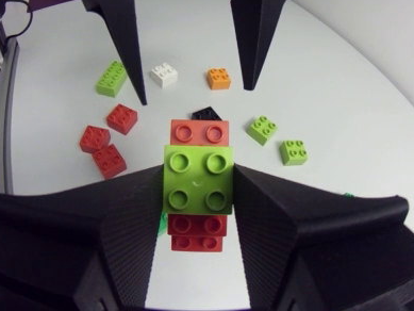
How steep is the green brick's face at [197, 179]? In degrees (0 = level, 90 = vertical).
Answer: 32°.
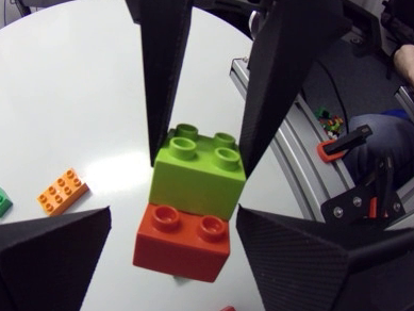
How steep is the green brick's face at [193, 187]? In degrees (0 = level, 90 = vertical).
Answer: 58°.
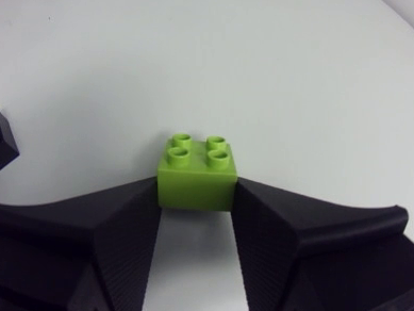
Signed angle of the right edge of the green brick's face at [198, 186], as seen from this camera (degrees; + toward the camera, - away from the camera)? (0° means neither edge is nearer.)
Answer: 2
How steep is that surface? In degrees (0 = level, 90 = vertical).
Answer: 46°.
